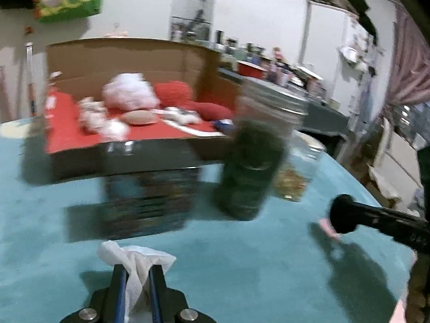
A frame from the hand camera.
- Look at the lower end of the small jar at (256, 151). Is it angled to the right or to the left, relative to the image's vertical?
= to the left
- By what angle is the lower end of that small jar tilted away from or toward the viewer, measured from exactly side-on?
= away from the viewer by 21 deg
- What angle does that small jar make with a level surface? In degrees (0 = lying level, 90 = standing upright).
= 87 deg
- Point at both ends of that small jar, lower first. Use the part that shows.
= (232, 217) and (274, 84)
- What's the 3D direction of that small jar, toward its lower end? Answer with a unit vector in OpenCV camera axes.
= x=-0.24, y=0.87, z=0.42
